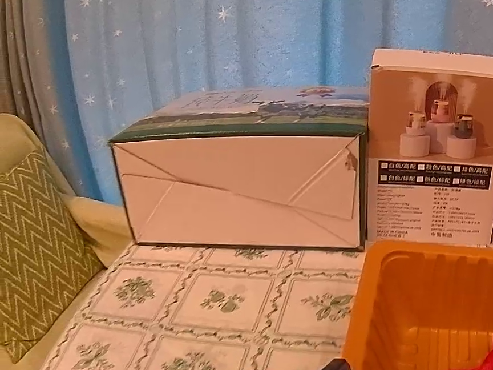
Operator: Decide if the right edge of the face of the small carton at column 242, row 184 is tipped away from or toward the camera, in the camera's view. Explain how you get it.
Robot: Normal (right, down, forward): [-0.31, 0.38, -0.87]
Result: Toward.
